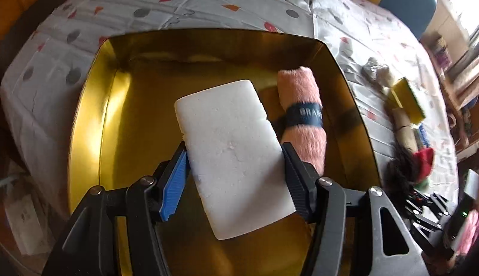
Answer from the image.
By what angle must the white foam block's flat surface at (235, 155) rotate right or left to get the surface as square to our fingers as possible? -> turn it left by 1°
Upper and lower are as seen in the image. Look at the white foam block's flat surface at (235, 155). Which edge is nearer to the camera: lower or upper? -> the lower edge
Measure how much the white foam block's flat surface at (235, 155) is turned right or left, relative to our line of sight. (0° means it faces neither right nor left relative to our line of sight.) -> right by 2°
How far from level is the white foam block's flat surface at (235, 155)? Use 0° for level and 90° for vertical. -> 10°
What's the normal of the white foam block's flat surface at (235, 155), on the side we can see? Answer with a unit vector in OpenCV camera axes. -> x=0.05, y=-0.26, z=-0.97
